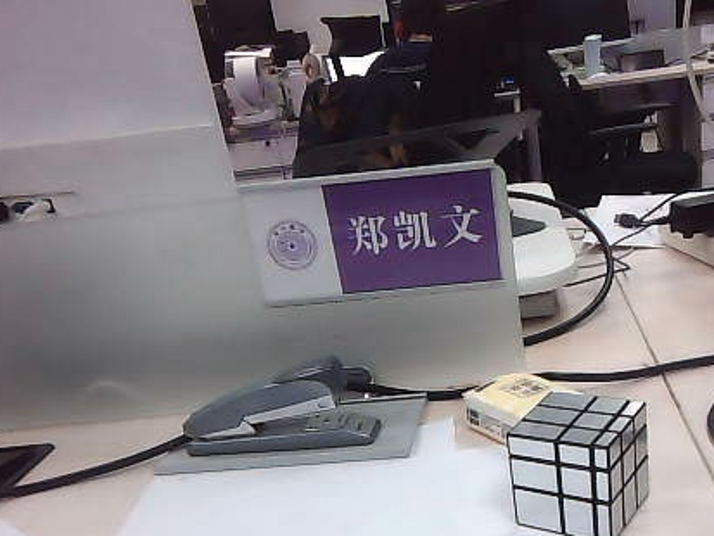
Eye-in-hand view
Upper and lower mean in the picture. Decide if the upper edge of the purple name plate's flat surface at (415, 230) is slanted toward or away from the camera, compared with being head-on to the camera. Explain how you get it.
Normal (right, down, forward): [-0.16, 0.31, -0.94]
Result: Toward the camera.
